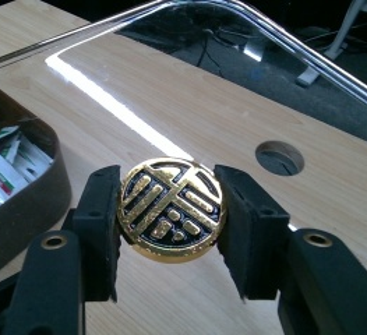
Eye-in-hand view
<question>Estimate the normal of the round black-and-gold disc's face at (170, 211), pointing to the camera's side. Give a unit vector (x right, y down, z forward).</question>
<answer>x=0.04, y=-0.53, z=-0.85</answer>
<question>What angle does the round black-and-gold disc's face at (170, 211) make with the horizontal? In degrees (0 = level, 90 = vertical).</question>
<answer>9 degrees</answer>
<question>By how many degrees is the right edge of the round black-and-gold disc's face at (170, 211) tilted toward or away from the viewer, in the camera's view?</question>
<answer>Away from the viewer by 1 degree</answer>
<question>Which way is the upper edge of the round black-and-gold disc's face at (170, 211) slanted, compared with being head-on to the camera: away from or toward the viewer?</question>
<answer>Away from the viewer</answer>
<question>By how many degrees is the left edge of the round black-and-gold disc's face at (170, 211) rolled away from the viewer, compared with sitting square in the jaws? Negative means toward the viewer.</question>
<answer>5</answer>
